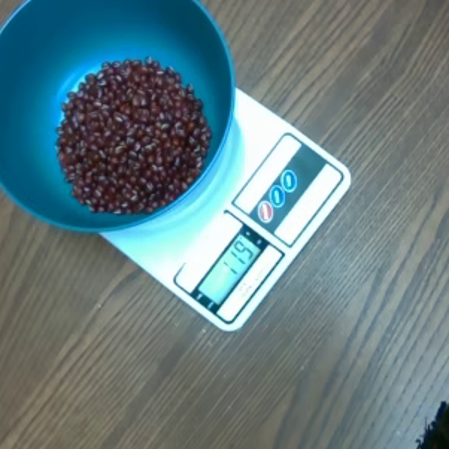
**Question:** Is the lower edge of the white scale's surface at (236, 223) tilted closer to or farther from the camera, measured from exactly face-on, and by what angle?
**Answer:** closer by 6°

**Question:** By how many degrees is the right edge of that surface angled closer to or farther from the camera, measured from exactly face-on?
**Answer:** closer by 1°

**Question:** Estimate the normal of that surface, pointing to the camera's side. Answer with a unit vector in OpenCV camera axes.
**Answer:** [-0.05, -0.10, -0.99]

